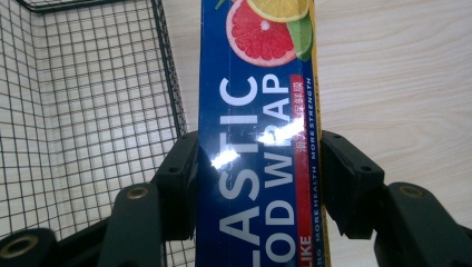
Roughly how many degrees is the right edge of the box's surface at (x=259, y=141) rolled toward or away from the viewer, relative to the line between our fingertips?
toward the viewer by 1°
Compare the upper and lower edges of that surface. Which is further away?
the upper edge
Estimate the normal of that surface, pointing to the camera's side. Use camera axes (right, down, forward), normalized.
x=-0.02, y=-0.21, z=-0.98
